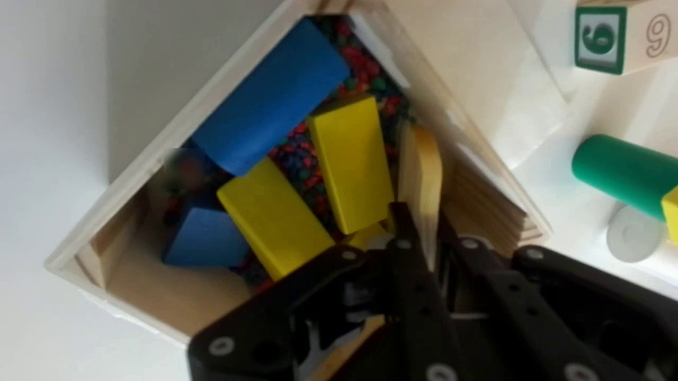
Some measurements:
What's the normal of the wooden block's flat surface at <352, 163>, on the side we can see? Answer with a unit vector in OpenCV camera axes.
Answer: [0.25, 0.33, -0.91]
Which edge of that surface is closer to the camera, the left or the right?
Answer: Left.
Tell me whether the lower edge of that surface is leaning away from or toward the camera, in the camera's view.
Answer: Away.
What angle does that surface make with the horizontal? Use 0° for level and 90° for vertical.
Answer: 6 degrees.
